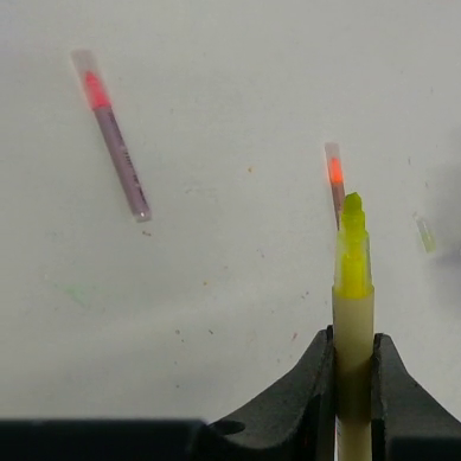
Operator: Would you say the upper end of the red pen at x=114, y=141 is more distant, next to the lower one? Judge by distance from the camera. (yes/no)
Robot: Yes
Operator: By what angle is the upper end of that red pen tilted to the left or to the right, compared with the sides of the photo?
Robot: Left by 21 degrees
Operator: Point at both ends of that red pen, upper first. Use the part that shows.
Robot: x=80, y=50 and x=144, y=221
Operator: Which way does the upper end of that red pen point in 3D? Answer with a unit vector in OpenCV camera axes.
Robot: x=-0.31, y=-0.95, z=0.08
